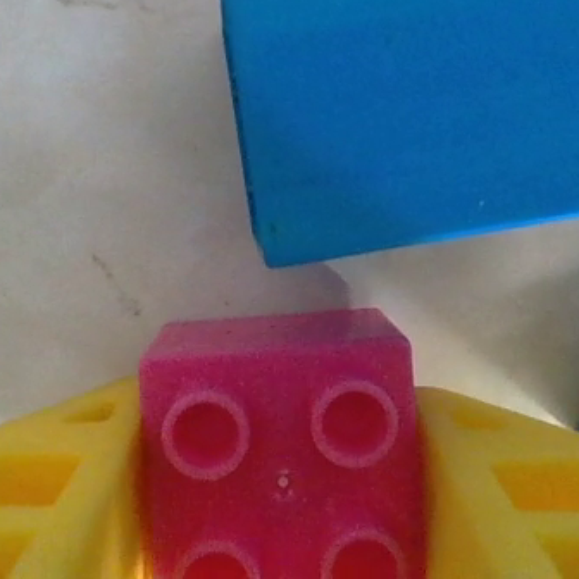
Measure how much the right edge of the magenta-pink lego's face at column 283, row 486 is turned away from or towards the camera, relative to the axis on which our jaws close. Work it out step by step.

Normal (right, down, forward): (0.02, 0.11, -0.99)
Line between the fingertips: (1.00, 0.01, 0.01)
Result: 1 degree away from the camera.

